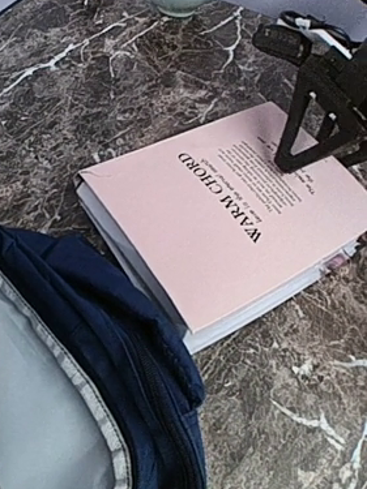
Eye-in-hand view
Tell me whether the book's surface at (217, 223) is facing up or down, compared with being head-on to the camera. Up
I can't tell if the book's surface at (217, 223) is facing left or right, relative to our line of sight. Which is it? Right
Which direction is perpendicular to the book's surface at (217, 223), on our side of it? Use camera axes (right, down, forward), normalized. (0.13, -0.62, -0.78)
